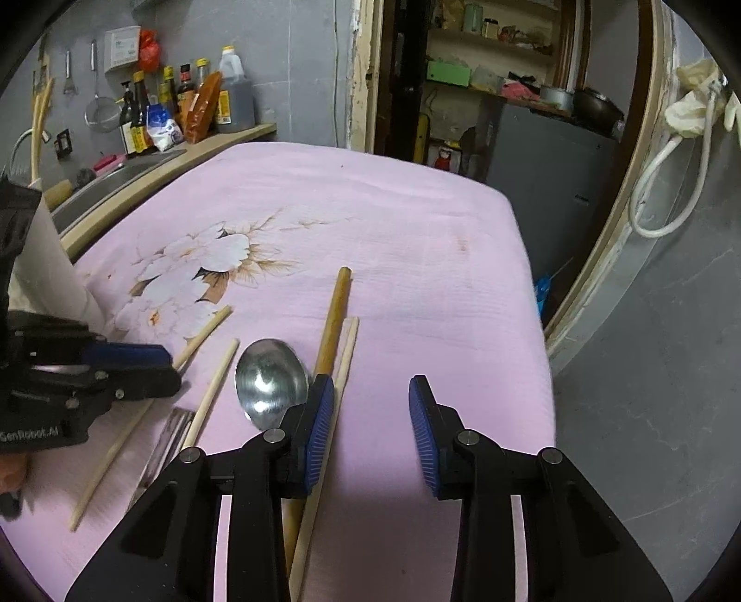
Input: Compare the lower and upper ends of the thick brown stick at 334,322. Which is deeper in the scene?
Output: Upper.
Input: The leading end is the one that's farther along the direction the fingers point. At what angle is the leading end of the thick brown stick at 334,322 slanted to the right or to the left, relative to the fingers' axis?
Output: Right by 6 degrees.
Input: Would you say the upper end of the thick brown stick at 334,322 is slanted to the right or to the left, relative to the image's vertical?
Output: Right.
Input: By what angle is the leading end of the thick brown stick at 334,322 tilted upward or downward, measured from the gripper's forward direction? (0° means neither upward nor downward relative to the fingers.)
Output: Up by 31 degrees.
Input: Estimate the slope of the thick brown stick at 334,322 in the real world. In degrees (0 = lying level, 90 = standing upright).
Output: 2 degrees.
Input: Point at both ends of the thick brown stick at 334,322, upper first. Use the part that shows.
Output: 347,267 and 322,376
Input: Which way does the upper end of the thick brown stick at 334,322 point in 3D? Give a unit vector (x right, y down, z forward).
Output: x=0.09, y=-0.69, z=0.72
